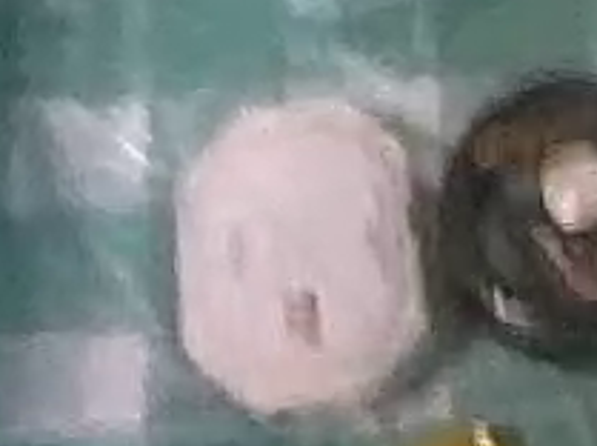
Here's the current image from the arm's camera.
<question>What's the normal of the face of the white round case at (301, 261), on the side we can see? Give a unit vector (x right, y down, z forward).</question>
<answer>x=-0.21, y=-0.39, z=-0.90</answer>
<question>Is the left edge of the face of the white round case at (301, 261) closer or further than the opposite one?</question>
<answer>Further</answer>
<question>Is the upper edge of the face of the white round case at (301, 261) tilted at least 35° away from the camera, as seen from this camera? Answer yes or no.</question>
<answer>No</answer>
